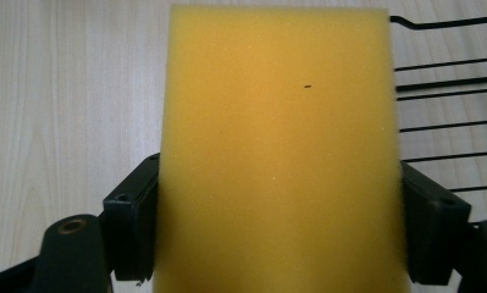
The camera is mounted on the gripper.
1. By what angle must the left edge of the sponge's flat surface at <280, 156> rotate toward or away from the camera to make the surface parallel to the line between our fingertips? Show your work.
Normal (right, down, forward): [0.00, -0.08, -1.00]
Line between the fingertips: [1.00, 0.01, 0.01]
Result: 0°
